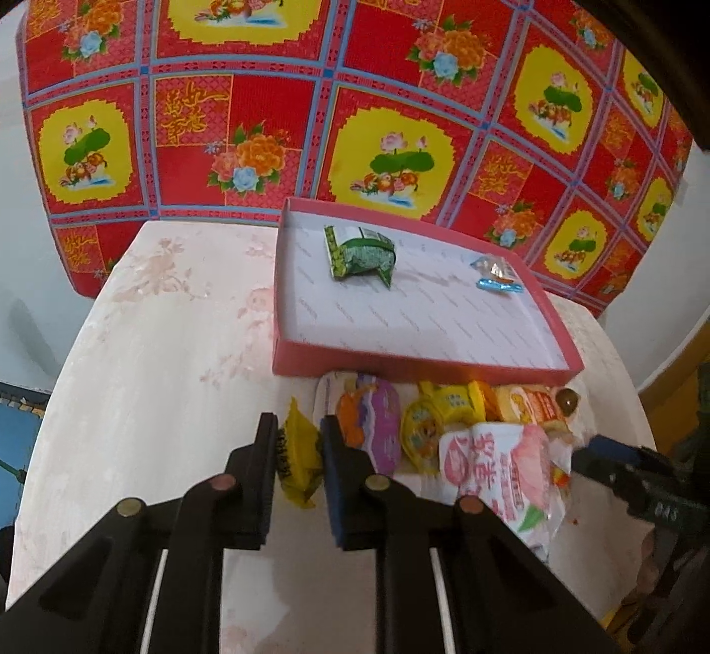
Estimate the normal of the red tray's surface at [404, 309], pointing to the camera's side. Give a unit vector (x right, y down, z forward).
[0.30, -0.64, -0.71]

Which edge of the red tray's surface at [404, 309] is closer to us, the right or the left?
Left

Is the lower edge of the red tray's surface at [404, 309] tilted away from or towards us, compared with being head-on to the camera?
Towards

